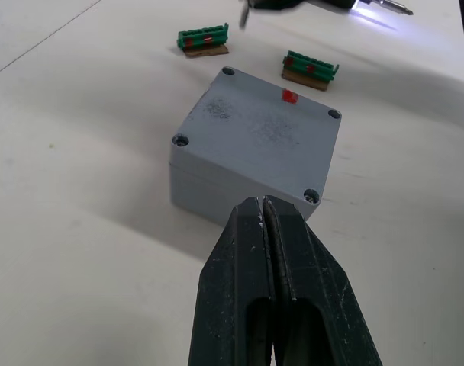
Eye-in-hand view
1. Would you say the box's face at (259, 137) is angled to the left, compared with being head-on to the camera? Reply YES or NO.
NO
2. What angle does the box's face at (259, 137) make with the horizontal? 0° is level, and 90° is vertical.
1°
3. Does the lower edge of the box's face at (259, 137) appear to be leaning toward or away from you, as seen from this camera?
toward me
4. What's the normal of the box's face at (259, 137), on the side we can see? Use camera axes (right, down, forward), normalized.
[0.20, -0.54, -0.82]
